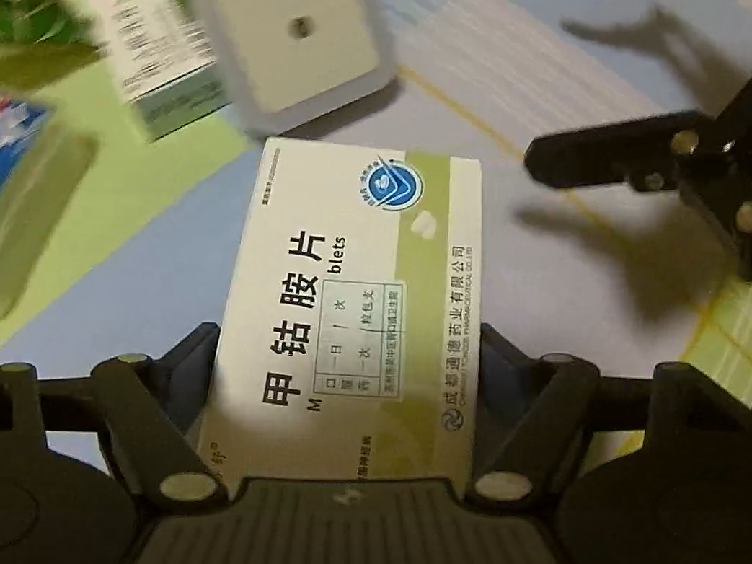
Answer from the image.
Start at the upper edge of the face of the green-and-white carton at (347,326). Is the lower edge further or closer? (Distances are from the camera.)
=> closer
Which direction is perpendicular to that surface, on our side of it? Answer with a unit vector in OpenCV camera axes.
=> x=0.07, y=-0.37, z=-0.93
